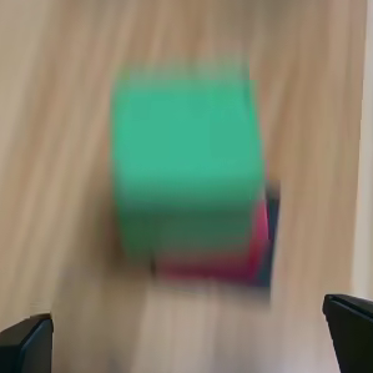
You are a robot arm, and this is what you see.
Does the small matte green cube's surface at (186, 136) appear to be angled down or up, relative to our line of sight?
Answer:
up
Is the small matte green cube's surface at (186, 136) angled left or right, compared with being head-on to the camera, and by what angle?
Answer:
2 degrees right
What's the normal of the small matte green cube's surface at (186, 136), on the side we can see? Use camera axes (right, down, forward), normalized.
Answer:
x=0.03, y=-0.52, z=-0.86
